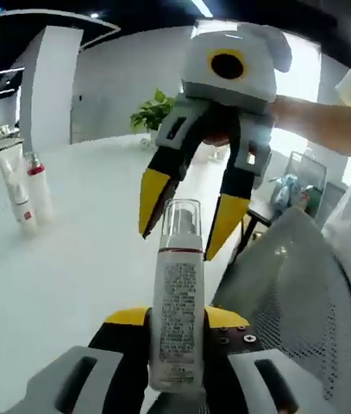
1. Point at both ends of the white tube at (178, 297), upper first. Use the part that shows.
(181, 200) and (175, 392)
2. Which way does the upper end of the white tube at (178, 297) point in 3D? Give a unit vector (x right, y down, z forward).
[0.04, -0.78, 0.62]
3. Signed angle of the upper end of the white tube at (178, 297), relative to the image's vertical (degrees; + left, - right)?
-2
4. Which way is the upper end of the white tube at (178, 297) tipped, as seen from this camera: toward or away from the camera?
away
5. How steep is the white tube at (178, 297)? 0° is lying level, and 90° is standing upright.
23 degrees
